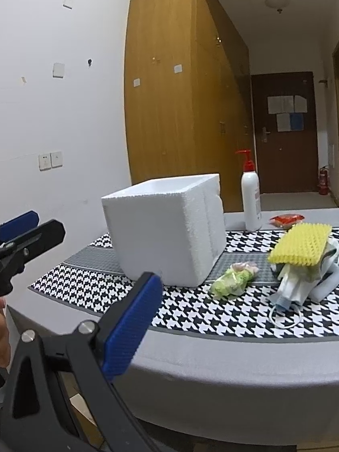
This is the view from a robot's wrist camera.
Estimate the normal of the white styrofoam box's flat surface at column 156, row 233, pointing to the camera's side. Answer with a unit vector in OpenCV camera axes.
(-0.46, 0.34, -0.82)

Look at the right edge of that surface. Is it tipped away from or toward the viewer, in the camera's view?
toward

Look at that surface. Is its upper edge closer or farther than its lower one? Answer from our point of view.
closer

